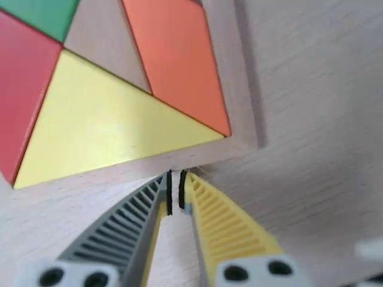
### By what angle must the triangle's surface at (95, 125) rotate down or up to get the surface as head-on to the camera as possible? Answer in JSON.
{"turn": "up", "degrees": 24}

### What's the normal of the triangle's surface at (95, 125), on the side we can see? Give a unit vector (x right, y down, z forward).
(0.00, 0.45, -0.89)

